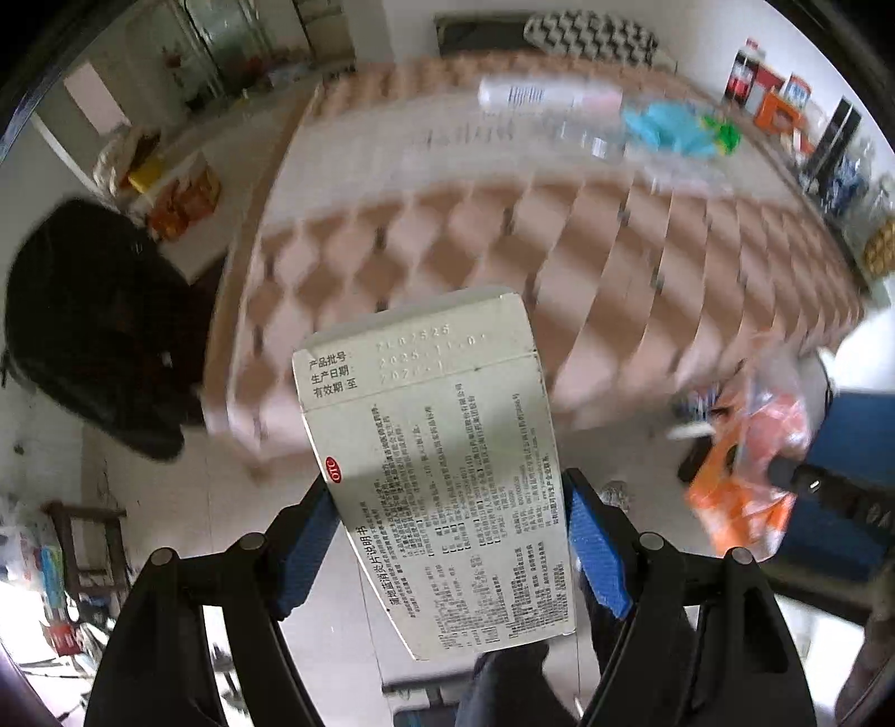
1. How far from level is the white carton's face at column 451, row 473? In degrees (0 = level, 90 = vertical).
29 degrees
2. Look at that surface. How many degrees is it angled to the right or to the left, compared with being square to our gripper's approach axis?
0 degrees
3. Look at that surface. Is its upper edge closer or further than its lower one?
closer
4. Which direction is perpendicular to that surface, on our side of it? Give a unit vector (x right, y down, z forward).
x=0.00, y=0.11, z=-0.99
